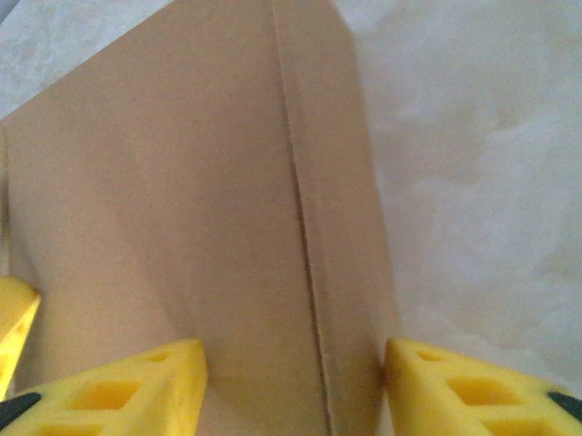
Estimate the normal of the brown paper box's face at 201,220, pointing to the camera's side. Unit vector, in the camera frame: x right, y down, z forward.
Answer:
x=-0.50, y=-0.03, z=-0.87
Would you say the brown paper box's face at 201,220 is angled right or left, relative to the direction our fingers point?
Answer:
Left.
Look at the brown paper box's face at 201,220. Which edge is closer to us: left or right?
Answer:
Right.
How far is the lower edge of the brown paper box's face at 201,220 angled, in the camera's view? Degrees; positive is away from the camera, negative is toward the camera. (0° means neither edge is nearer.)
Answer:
-2
